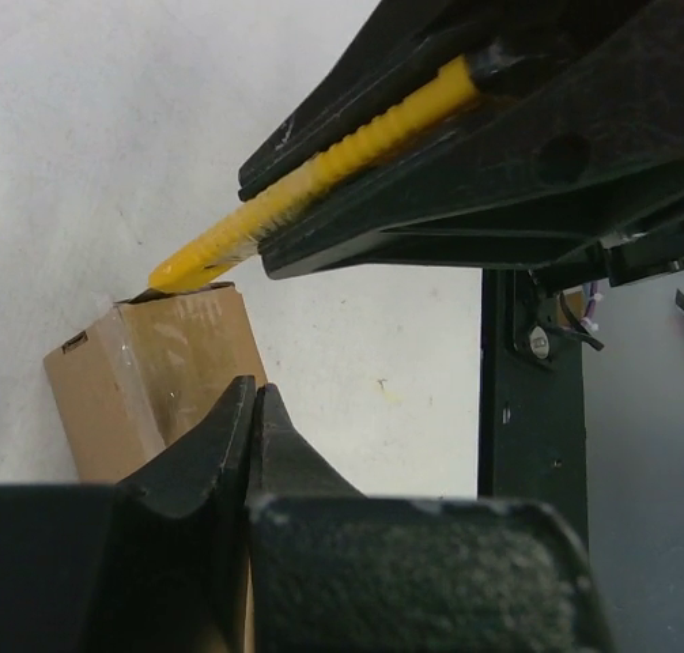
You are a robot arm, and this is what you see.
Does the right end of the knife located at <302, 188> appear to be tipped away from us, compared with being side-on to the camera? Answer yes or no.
No

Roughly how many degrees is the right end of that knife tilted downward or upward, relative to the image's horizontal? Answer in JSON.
{"direction": "up", "degrees": 35}

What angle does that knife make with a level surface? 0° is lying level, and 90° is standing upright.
76 deg

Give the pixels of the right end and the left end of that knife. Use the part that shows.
<472, 71> and <153, 293>

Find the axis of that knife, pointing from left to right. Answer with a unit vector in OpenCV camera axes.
(0.76, -0.34, -0.55)

